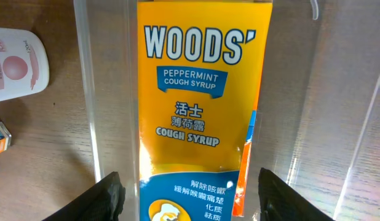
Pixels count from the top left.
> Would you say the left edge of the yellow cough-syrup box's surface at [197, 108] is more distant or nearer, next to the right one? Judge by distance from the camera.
more distant
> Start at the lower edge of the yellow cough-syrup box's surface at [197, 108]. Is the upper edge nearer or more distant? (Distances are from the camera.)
nearer
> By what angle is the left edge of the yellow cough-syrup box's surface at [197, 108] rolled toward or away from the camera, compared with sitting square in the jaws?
14° away from the camera
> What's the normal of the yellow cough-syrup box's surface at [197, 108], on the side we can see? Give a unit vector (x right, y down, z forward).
x=-0.20, y=0.27, z=-0.94
